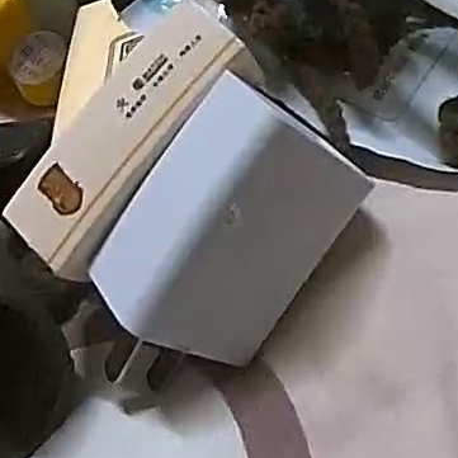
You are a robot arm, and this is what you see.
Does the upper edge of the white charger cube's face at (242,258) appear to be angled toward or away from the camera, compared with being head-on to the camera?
Toward.

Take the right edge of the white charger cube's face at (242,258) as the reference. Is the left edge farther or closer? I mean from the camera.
Closer.

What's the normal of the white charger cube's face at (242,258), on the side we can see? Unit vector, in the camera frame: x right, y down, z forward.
(0.44, 0.46, -0.77)

